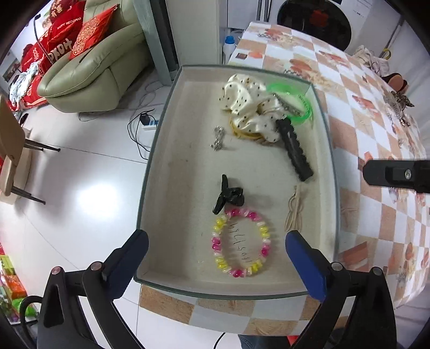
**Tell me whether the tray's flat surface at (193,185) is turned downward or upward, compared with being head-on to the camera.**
Up

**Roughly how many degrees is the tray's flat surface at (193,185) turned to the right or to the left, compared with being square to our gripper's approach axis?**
1° left

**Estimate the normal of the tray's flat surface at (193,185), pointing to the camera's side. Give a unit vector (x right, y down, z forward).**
[-0.02, -0.32, -0.95]

